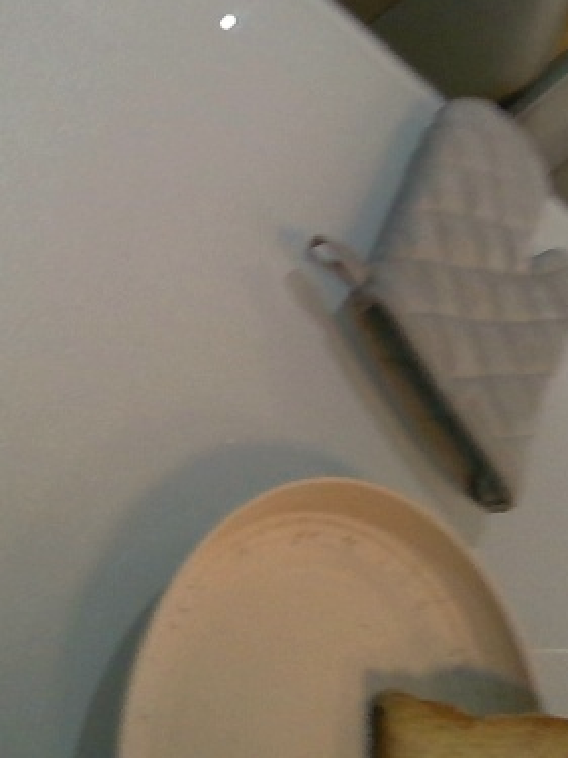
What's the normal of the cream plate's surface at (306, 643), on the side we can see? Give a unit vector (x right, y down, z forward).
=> x=0.61, y=-0.30, z=-0.74
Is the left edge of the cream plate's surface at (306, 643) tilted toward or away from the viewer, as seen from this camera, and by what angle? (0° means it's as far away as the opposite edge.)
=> toward by 39°
